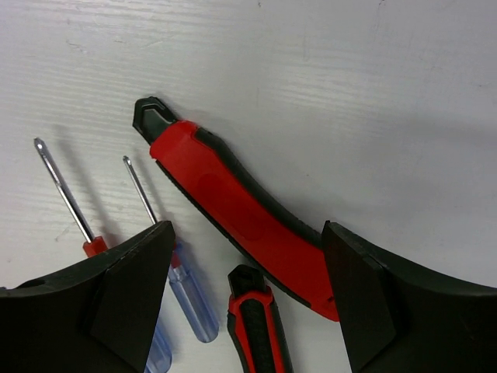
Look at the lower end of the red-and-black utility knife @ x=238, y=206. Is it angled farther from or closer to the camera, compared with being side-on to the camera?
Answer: farther
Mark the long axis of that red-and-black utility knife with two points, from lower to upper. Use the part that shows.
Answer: x=343, y=314 and x=137, y=101
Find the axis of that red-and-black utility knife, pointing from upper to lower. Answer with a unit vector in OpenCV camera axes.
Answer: [0.68, 0.72, 0.18]
